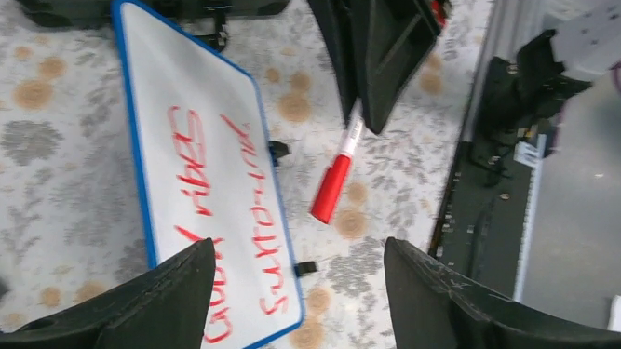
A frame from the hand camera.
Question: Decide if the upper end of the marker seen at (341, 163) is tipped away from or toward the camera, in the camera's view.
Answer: away

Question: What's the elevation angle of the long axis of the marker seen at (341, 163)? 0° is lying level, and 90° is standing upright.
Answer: 0 deg

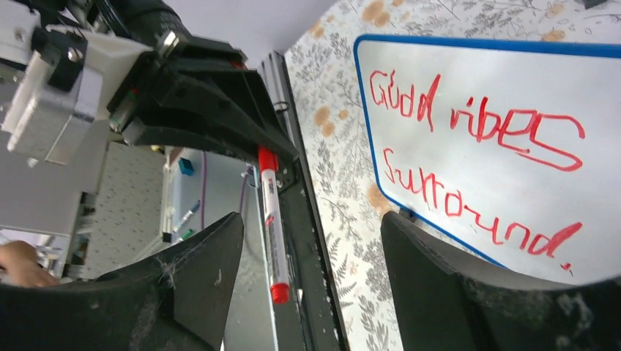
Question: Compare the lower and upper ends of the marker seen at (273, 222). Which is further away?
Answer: upper

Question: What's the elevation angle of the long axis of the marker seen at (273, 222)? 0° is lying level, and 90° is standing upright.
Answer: 9 deg

